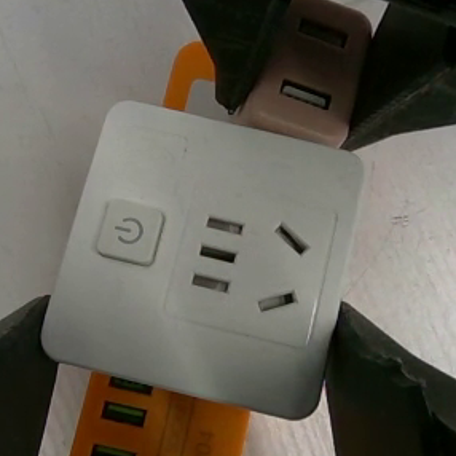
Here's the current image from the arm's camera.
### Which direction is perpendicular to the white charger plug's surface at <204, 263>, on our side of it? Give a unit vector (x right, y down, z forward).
x=0.04, y=-0.23, z=-0.97

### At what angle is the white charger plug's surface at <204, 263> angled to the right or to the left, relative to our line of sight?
1 deg right.

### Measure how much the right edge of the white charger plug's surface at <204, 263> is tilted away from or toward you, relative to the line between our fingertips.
2 deg away.

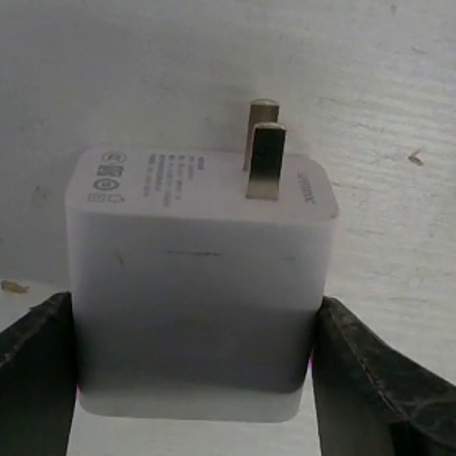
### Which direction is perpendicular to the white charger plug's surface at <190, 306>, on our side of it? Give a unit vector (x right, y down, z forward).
x=0.03, y=0.49, z=-0.87

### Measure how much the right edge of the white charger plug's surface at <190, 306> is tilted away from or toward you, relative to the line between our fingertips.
1 deg away.

